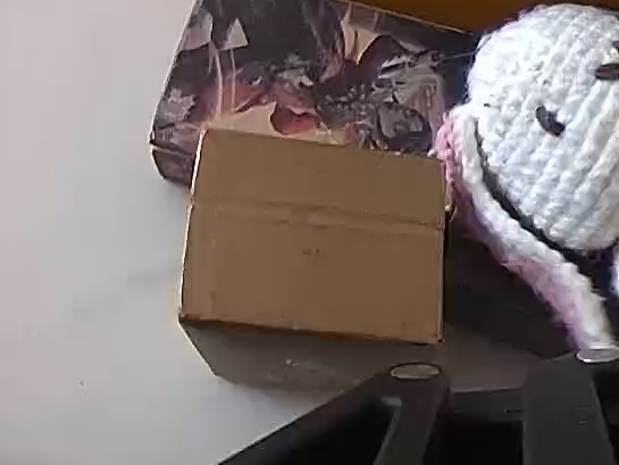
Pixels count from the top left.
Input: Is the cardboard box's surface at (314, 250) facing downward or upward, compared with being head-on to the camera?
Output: Upward
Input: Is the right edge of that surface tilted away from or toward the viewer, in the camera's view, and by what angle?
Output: 0°
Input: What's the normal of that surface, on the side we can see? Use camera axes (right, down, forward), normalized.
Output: x=0.00, y=-0.33, z=-0.94
